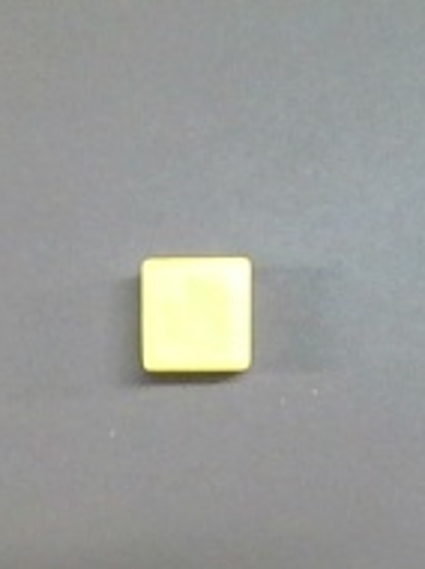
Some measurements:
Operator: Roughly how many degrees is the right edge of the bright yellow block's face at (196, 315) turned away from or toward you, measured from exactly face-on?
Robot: 0 degrees
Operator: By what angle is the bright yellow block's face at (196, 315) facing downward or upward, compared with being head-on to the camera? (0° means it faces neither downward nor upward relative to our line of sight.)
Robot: 3 degrees up
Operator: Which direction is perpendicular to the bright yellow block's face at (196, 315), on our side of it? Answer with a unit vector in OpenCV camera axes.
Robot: [0.01, -0.08, -1.00]
